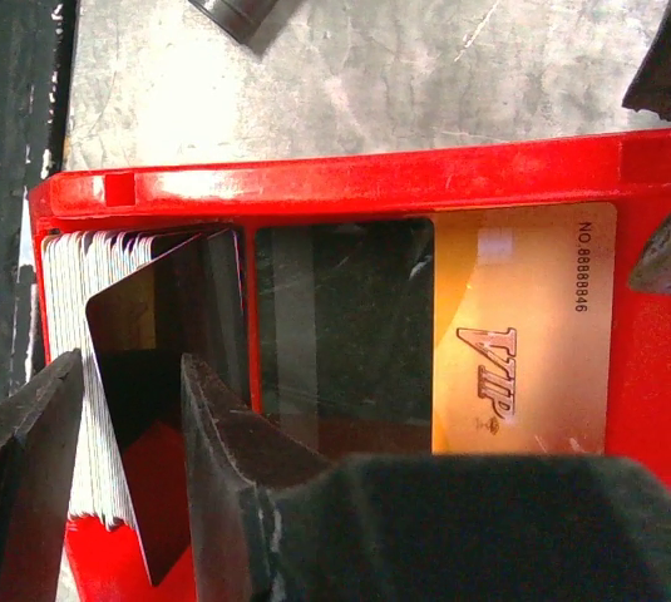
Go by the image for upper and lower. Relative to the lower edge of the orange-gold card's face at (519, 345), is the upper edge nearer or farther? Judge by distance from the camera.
Nearer.
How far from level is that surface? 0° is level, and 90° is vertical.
2°.
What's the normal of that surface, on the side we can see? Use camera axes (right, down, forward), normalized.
(-0.08, 0.18, -0.98)
